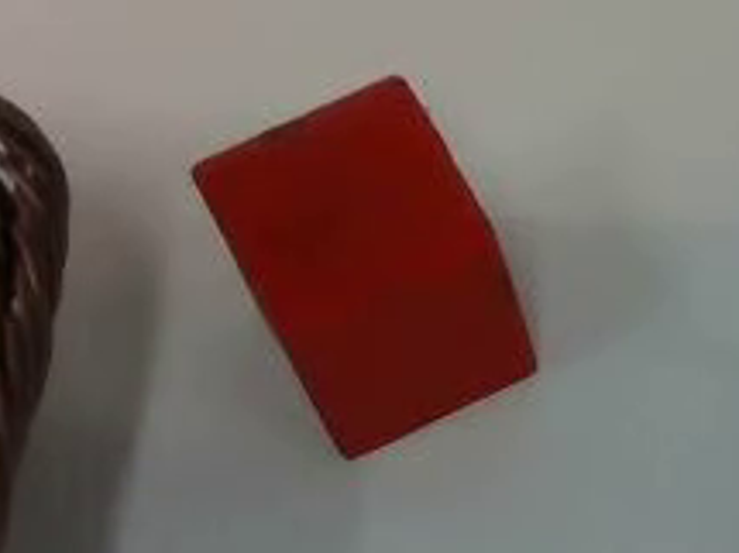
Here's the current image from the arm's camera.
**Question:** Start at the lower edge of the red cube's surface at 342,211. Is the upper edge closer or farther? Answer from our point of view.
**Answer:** farther

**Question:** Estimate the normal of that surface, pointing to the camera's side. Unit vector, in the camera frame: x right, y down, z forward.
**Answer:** (-0.20, -0.56, -0.81)

